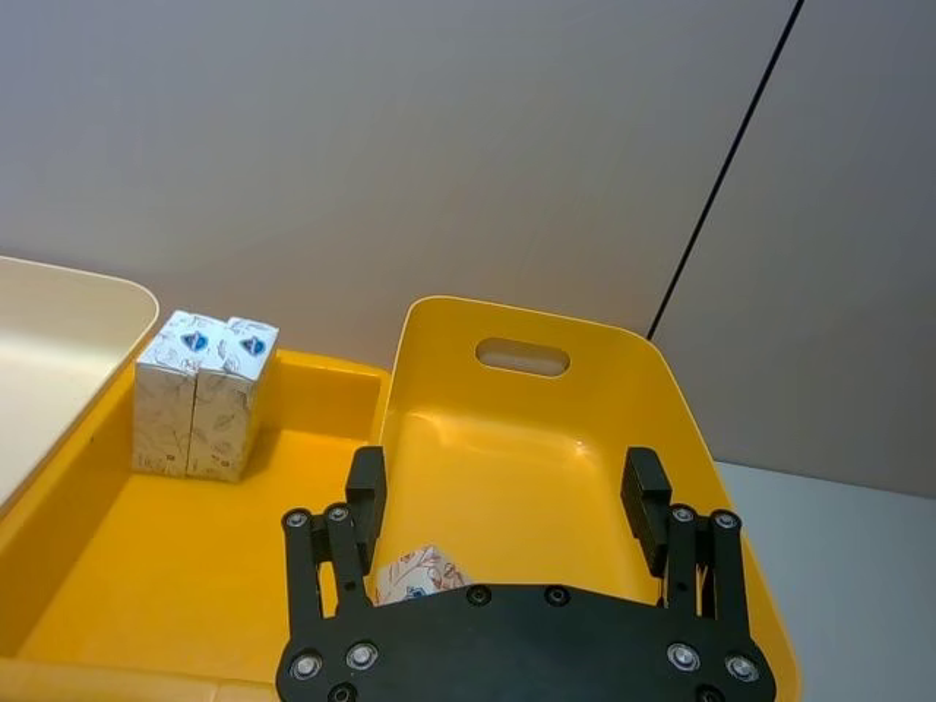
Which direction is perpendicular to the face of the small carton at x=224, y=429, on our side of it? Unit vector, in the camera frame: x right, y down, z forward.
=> x=0.06, y=0.58, z=-0.81
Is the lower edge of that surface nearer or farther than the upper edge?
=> farther
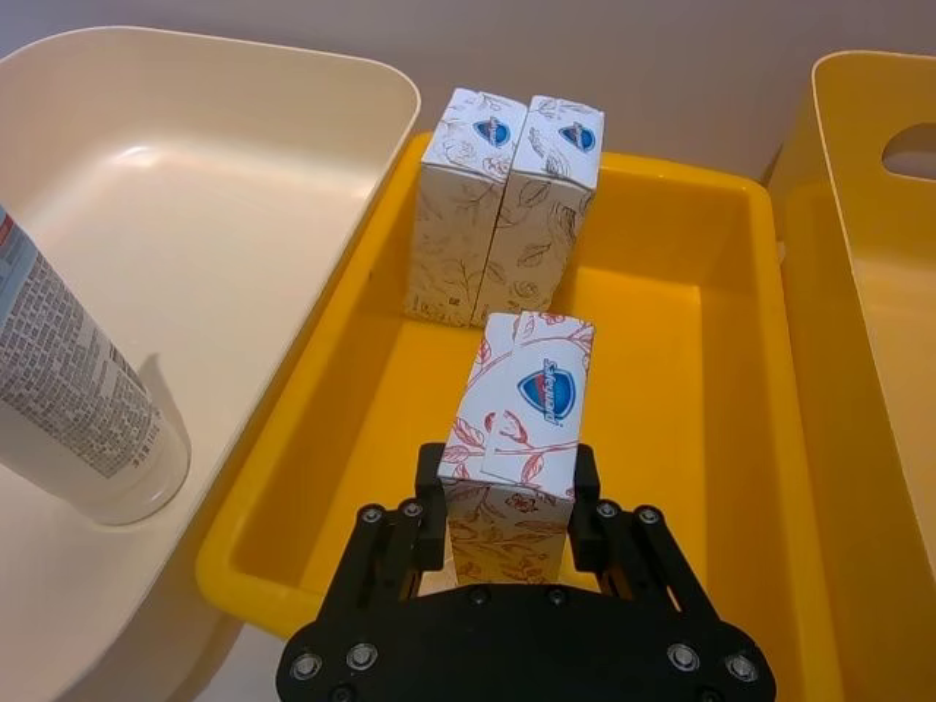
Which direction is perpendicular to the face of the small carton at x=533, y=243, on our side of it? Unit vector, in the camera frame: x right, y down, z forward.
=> x=-0.19, y=0.77, z=-0.61
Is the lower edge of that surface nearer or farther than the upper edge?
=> farther
